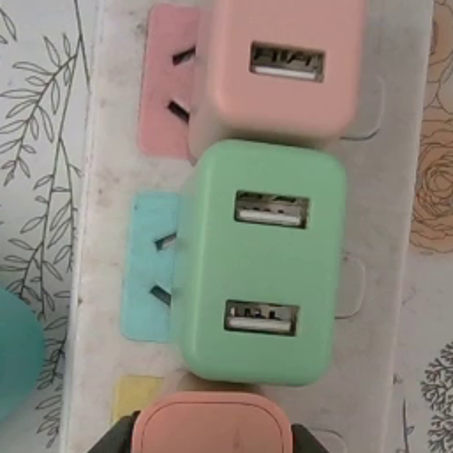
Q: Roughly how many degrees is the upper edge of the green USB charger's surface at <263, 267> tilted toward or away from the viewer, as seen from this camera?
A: away from the viewer by 3°
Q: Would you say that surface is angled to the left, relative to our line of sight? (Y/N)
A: N
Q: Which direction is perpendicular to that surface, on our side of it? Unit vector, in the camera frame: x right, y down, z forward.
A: x=0.10, y=-0.10, z=-0.99
